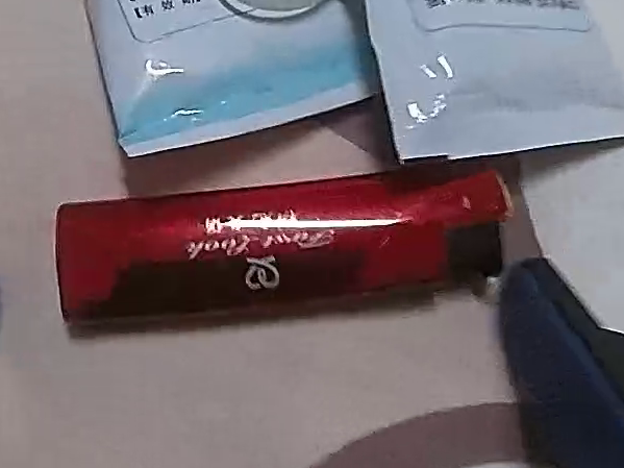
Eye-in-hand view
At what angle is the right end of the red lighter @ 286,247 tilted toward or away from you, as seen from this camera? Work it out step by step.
Ends: right 512,207; left 57,273
Axis, left to right (right, down, forward): x=0.97, y=-0.14, z=0.17
Result: 8 degrees away
